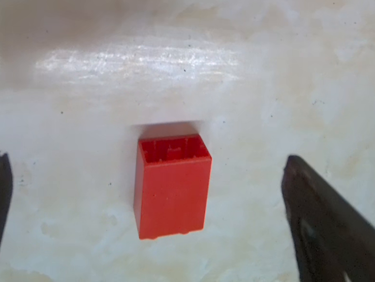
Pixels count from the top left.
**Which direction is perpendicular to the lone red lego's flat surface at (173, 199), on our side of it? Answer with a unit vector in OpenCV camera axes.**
[0.31, 0.59, -0.75]

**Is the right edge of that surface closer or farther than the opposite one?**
Farther

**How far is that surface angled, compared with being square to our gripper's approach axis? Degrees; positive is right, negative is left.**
12

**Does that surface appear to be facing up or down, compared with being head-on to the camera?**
Down

